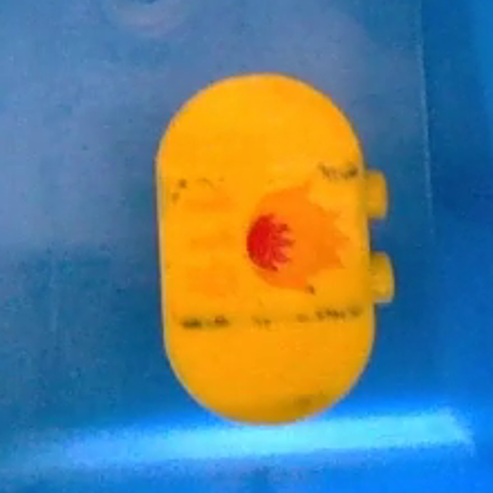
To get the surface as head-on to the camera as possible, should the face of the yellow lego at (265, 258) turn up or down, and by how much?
Turn it 4 degrees up.
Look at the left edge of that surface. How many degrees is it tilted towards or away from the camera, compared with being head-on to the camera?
4 degrees towards the camera.
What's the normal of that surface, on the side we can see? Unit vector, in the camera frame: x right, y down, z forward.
(0.05, 0.05, -1.00)
